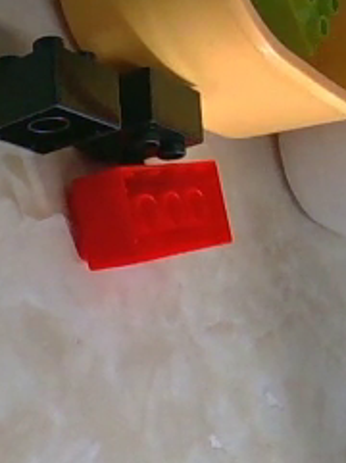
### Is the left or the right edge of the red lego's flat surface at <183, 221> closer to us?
Left

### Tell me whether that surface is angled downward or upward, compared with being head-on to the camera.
Up

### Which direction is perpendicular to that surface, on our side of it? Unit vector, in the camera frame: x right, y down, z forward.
x=0.83, y=-0.15, z=-0.54

